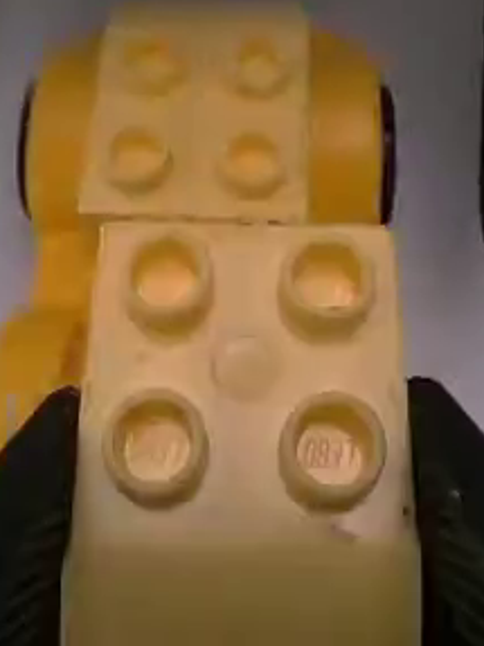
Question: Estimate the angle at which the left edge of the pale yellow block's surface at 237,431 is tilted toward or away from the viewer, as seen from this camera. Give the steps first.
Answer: Normal (right, down, forward): x=0.01, y=-0.31, z=-0.95
Result: 0°

